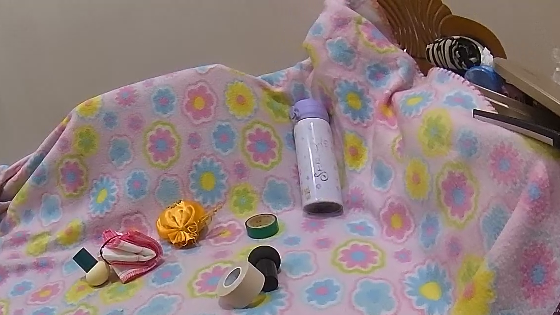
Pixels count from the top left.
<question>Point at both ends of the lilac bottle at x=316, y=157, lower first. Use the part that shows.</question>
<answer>x=323, y=215 and x=305, y=99</answer>
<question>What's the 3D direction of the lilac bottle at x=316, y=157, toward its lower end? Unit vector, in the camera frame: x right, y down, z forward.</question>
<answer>(0.08, 0.88, -0.47)</answer>
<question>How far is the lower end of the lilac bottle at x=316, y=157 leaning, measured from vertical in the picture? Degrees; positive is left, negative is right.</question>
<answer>-9</answer>
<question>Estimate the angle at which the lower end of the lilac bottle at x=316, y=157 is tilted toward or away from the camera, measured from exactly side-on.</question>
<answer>29 degrees toward the camera</answer>
